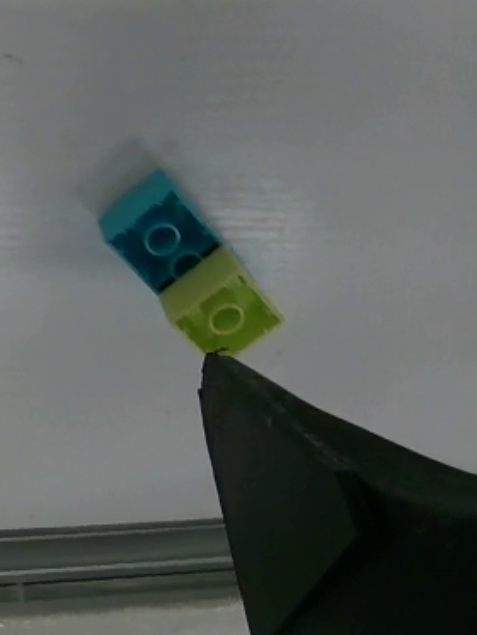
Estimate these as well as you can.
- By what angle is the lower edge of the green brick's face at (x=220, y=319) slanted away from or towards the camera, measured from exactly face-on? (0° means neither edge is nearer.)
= 32 degrees away
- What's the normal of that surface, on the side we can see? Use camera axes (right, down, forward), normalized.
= [0.24, 0.51, -0.83]
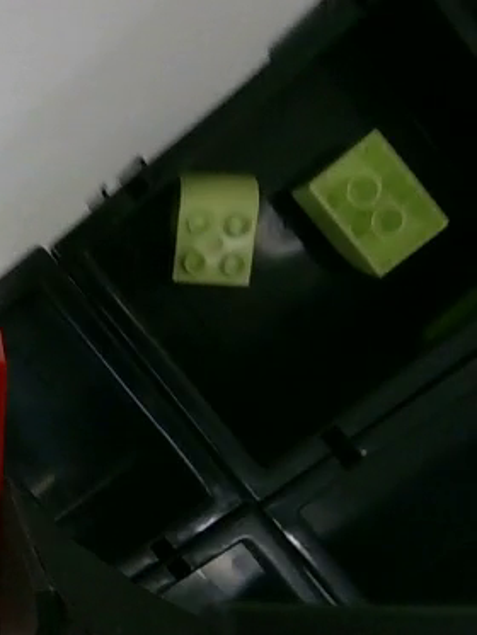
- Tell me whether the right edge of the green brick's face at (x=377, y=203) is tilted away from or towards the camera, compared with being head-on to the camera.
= away
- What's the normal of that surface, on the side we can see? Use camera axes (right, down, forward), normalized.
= [0.26, 0.04, -0.97]
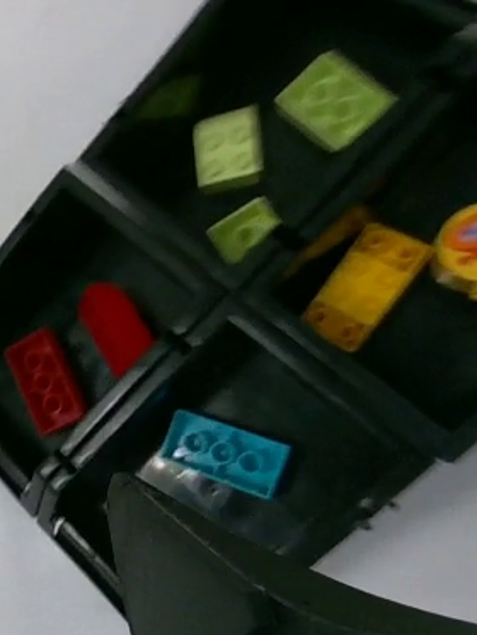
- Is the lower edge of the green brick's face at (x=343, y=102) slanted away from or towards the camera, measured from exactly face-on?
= towards
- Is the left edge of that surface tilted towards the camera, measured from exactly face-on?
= no
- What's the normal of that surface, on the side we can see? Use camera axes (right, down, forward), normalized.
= [-0.23, -0.15, -0.96]
